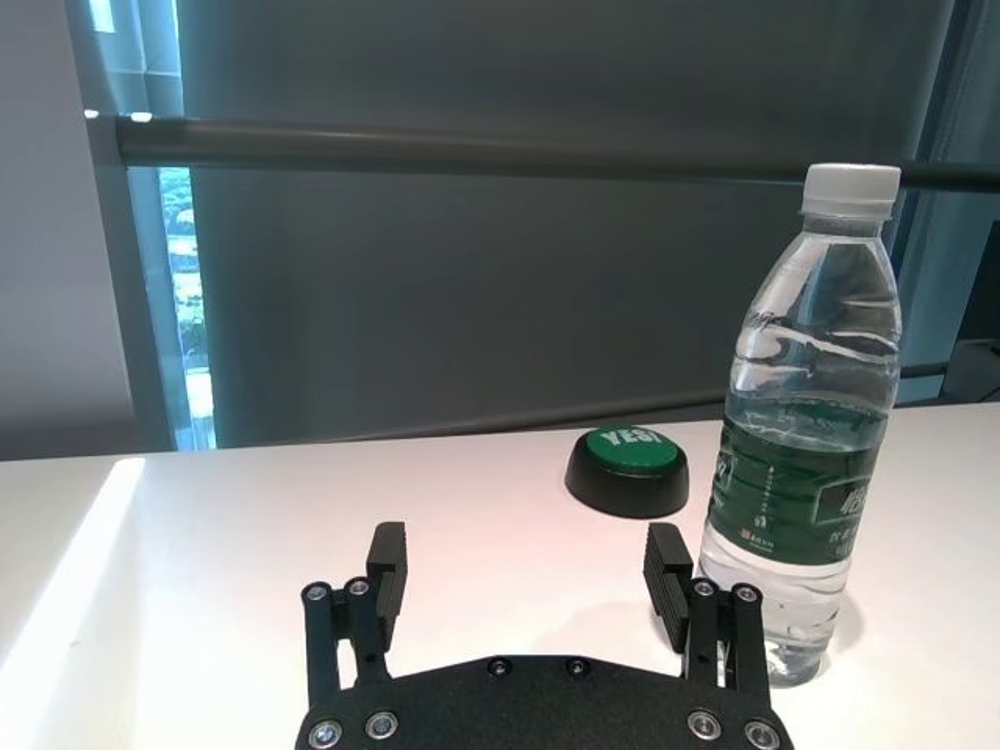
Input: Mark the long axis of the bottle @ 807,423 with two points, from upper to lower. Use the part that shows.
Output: 847,164 and 765,681
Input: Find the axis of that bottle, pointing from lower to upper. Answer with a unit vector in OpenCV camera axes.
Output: [0.05, -0.98, -0.21]
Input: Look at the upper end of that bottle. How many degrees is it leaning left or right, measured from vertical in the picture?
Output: 9° right
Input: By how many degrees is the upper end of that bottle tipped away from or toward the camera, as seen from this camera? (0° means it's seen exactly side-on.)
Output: 16° toward
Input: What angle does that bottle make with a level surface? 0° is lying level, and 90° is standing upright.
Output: 82°
